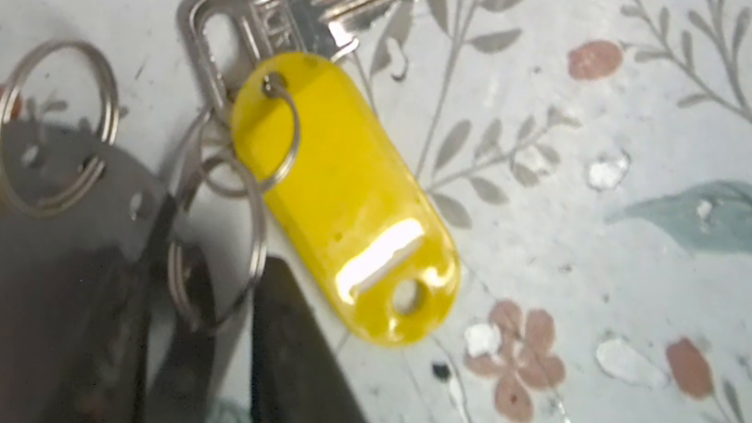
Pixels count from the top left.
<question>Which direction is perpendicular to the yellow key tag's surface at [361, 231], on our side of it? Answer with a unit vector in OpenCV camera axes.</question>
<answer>x=0.30, y=0.34, z=-0.89</answer>
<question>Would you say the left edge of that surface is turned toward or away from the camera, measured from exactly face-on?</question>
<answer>Toward</answer>
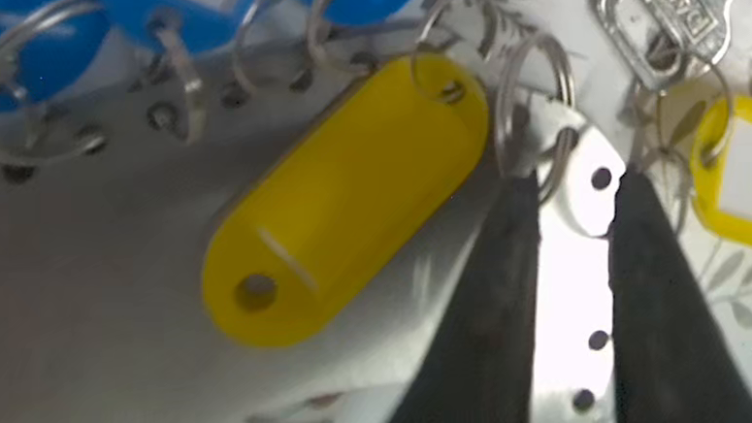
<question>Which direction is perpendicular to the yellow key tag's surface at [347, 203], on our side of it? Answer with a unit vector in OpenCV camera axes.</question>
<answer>x=-0.01, y=0.45, z=-0.89</answer>
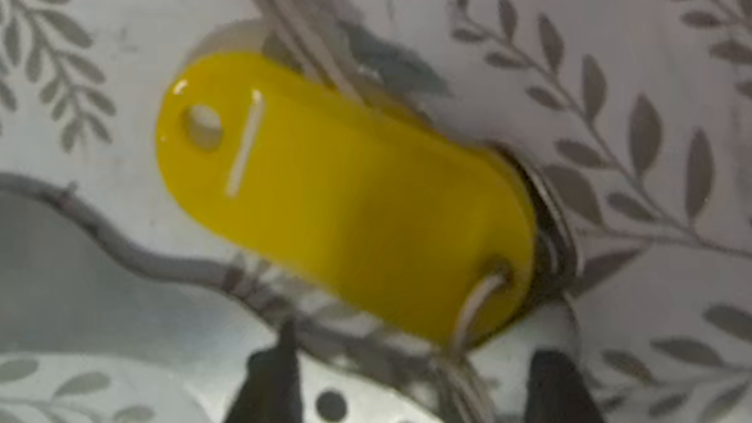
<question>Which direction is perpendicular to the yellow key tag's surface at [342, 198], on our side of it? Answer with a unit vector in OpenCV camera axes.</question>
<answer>x=-0.21, y=0.38, z=-0.90</answer>
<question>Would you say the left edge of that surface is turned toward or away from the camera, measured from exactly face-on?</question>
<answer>Away</answer>
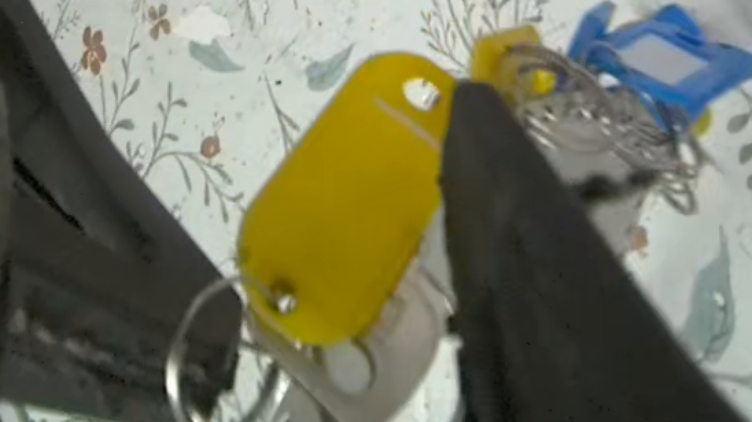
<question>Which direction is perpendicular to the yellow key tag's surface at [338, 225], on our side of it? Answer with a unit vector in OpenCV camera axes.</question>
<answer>x=-0.14, y=-0.39, z=-0.91</answer>
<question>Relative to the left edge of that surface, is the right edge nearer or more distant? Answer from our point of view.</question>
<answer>Nearer</answer>
